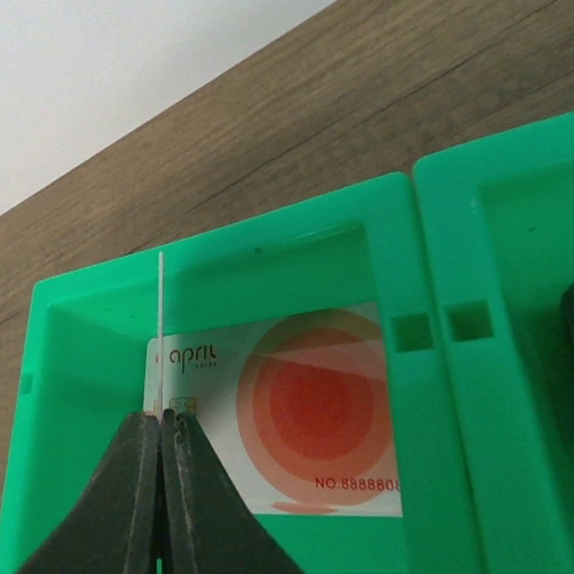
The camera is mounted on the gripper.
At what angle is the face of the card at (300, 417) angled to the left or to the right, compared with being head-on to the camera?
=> to the left by 24°
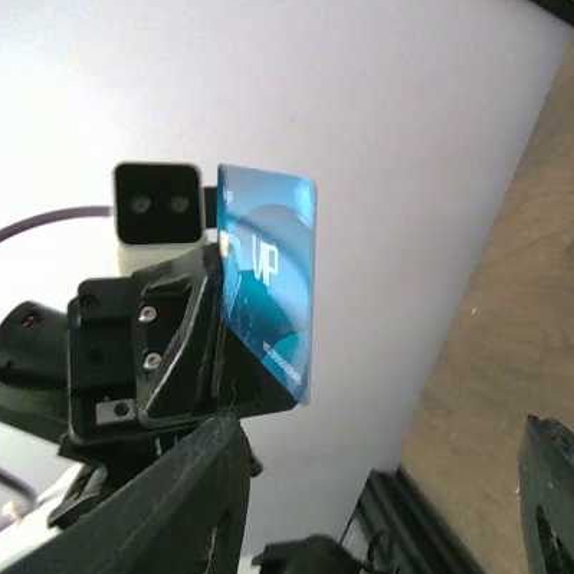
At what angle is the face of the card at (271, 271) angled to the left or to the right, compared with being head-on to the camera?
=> to the left by 72°
